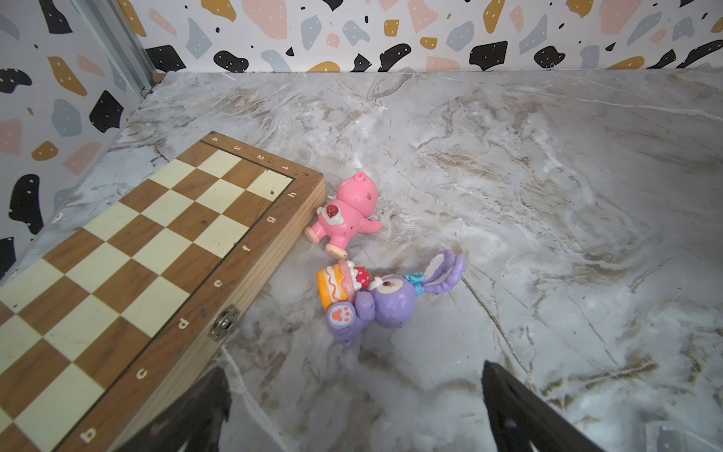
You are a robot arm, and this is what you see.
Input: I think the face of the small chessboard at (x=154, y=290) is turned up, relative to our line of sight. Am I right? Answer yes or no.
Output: yes
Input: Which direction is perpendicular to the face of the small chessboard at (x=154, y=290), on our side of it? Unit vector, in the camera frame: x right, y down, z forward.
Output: [0.03, -0.60, -0.80]
